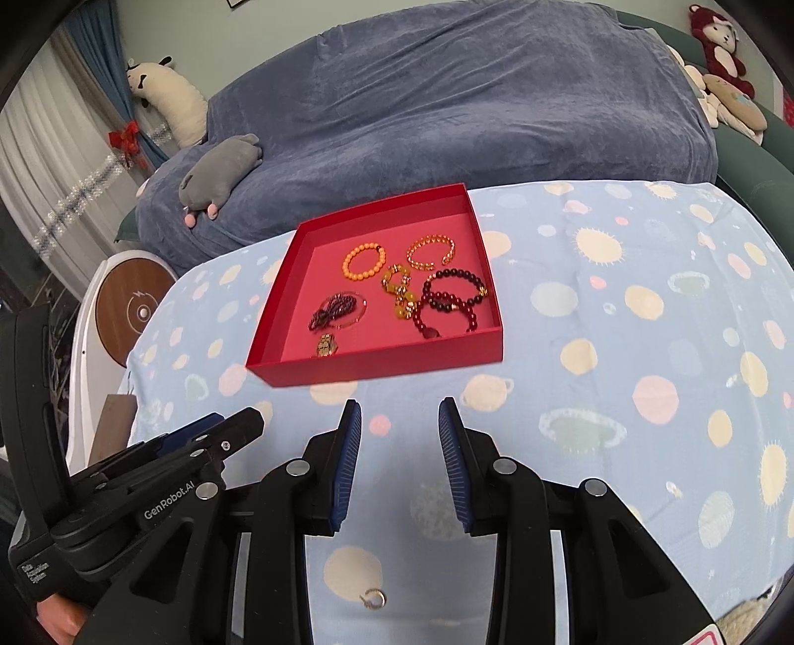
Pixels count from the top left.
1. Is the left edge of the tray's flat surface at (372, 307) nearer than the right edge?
nope
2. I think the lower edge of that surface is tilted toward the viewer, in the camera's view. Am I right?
yep
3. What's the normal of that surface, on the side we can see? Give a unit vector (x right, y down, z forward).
[-0.29, -0.59, -0.75]
